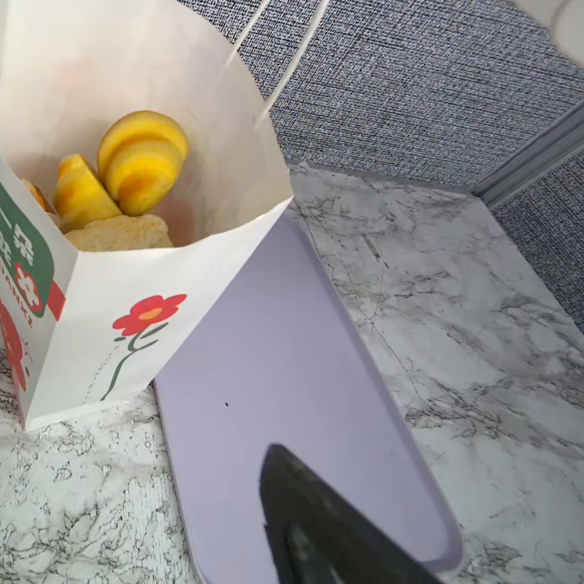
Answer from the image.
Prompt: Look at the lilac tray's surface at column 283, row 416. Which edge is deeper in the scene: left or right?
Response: right

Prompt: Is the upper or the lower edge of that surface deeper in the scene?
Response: upper

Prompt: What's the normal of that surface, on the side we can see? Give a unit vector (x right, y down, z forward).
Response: x=0.58, y=-0.49, z=-0.65

